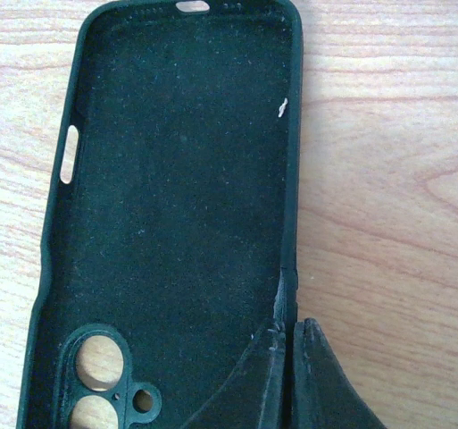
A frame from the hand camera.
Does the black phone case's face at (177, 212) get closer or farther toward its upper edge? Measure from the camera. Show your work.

Normal (right, down, forward): x=-0.28, y=-0.16, z=-0.95
Result: farther

